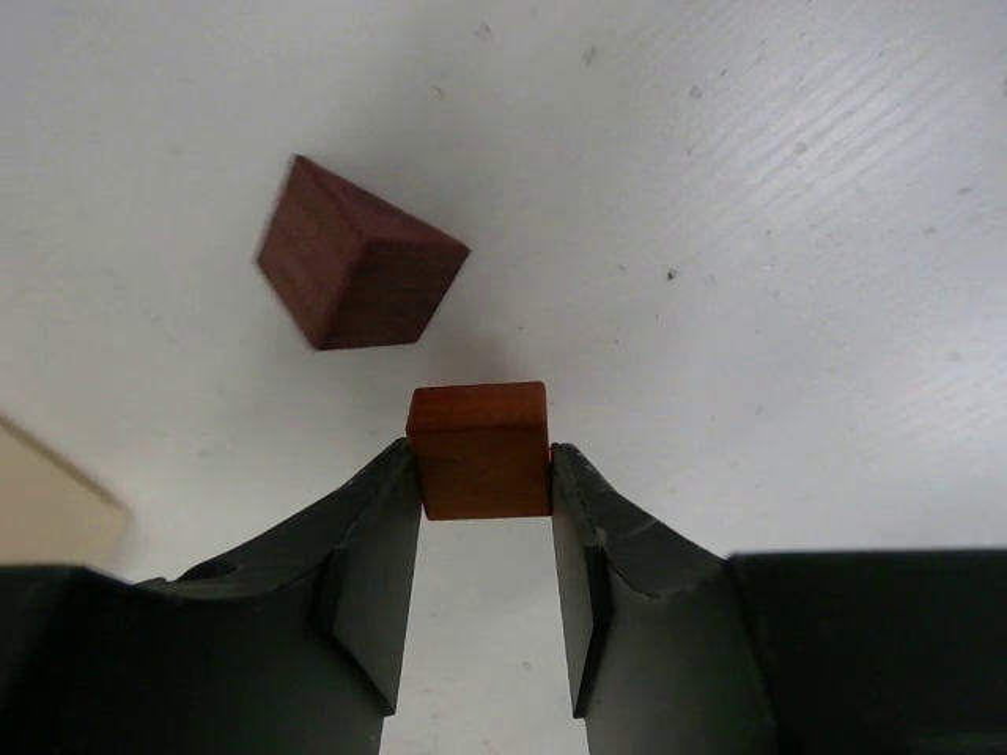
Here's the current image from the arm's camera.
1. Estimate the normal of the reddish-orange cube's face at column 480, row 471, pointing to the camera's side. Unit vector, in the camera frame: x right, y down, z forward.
(-0.10, 0.55, -0.83)
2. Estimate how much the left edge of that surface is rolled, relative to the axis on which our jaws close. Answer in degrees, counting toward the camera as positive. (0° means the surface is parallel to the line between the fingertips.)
-6
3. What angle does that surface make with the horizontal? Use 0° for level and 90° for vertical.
4 degrees
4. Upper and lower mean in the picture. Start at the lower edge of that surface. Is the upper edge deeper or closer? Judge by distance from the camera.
closer
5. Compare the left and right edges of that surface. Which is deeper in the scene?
left
